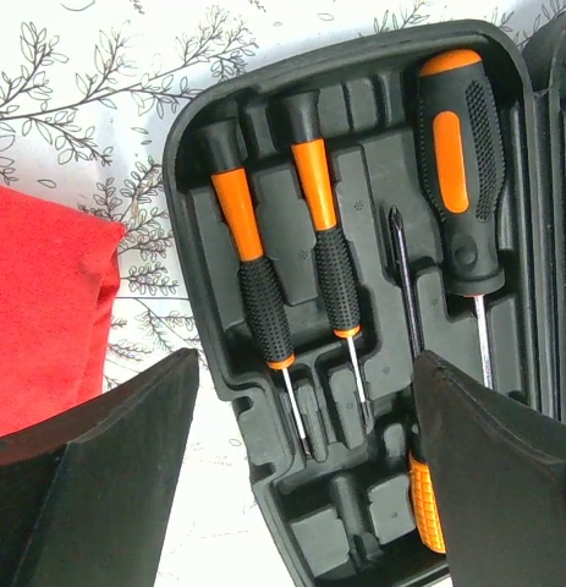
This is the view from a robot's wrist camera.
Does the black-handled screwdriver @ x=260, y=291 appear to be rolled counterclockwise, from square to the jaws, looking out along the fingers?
Yes
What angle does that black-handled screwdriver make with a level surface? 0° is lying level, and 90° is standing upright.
1 degree
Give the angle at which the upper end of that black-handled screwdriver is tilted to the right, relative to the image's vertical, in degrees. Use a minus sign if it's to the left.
-16
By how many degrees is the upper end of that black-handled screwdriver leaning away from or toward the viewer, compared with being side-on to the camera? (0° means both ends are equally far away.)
21 degrees toward
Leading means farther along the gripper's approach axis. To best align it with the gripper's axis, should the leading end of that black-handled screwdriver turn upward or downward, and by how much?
Turn it 61 degrees down
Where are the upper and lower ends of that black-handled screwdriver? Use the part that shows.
x=212, y=122 and x=308, y=455
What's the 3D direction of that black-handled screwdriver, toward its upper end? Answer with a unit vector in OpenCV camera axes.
[-0.24, -0.91, -0.33]
